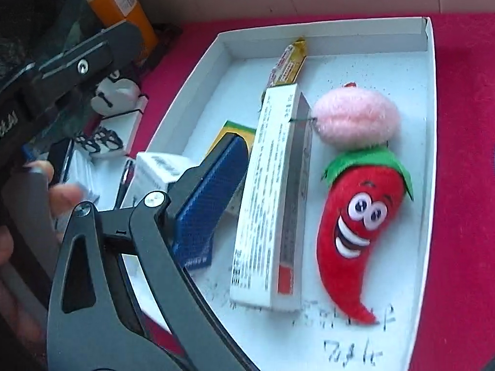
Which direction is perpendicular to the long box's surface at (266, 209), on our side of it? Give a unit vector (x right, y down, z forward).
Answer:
x=-0.48, y=-0.41, z=-0.77
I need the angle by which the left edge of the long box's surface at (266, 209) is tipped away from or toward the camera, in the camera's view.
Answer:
28° away from the camera
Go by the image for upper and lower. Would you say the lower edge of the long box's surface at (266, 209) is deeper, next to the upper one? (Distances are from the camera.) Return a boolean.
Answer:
false
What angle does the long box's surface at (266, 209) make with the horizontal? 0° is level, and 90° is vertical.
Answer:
1°
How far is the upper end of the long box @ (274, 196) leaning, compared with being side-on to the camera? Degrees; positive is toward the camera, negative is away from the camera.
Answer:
-23
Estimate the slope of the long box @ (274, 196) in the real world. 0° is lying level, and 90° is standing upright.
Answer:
0°
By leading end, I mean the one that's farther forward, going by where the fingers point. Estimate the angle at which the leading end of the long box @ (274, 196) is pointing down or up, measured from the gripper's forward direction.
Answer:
27° up
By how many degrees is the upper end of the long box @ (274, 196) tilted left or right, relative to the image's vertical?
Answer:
9° right
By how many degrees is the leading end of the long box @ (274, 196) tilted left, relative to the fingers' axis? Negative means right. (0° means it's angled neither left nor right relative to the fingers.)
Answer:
1
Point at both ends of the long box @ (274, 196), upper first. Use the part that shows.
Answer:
(296, 82) and (261, 308)
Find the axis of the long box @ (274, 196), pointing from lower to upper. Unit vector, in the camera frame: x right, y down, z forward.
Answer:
x=0.22, y=-0.91, z=0.35
